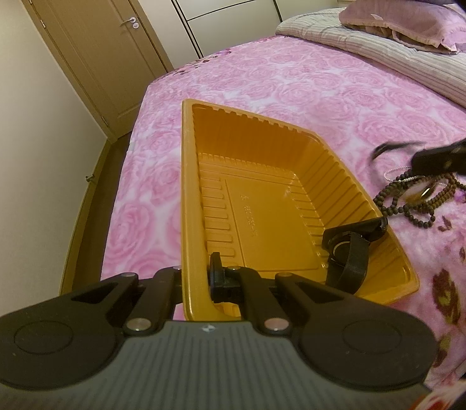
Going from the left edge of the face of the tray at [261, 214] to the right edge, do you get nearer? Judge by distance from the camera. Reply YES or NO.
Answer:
NO
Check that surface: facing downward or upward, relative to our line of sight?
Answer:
Upward.
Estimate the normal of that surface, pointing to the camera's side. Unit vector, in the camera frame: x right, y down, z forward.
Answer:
(0.34, -0.69, -0.64)
